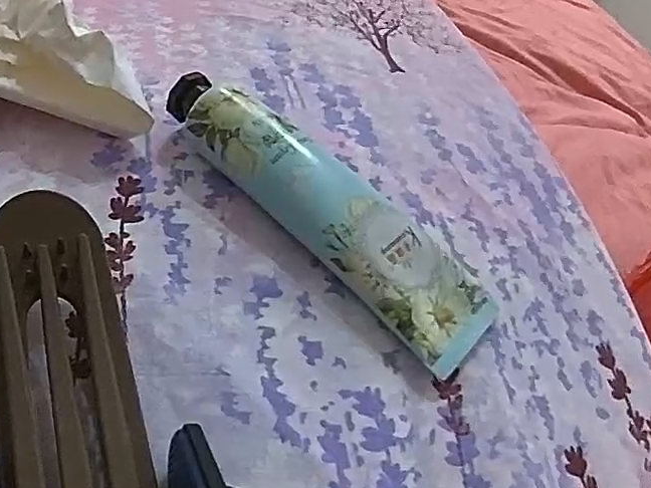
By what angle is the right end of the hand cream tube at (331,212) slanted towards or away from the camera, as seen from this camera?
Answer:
towards by 13°
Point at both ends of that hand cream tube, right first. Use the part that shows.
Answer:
(477,350) and (172,86)
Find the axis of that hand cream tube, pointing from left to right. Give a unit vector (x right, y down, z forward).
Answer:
(0.74, 0.64, -0.18)
